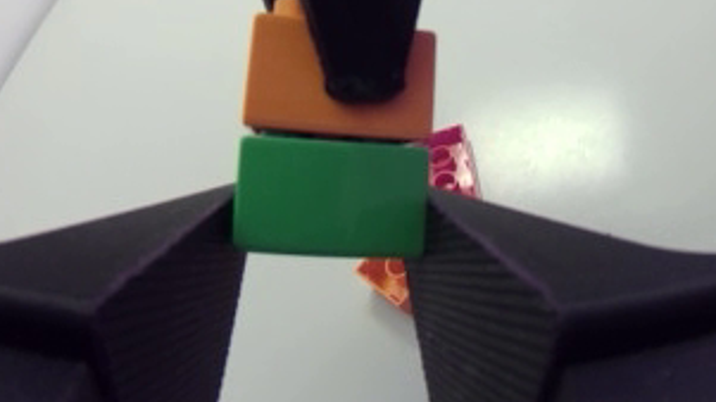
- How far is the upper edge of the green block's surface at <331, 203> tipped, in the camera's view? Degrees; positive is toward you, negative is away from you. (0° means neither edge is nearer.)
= 14
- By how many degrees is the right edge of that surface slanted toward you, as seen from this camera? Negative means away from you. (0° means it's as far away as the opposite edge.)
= -1
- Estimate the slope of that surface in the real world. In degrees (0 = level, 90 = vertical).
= 49 degrees
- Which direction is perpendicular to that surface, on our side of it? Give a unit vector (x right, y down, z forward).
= x=0.07, y=0.23, z=-0.97
